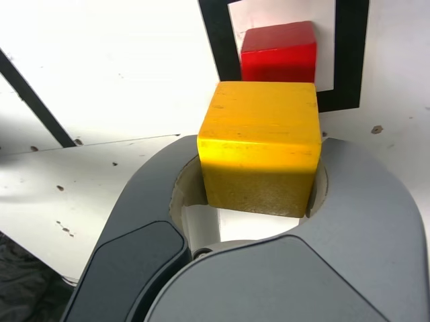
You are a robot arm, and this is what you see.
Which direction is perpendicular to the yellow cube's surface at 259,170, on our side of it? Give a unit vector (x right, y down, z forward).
x=-0.23, y=0.62, z=-0.75
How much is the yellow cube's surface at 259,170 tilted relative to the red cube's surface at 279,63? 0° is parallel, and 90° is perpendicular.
5°
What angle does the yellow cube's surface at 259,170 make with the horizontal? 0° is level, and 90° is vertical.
5°
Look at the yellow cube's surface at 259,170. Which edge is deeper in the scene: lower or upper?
lower
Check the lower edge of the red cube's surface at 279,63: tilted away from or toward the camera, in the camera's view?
away
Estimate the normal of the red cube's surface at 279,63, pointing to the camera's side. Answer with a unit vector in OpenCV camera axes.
x=-0.16, y=0.67, z=-0.73
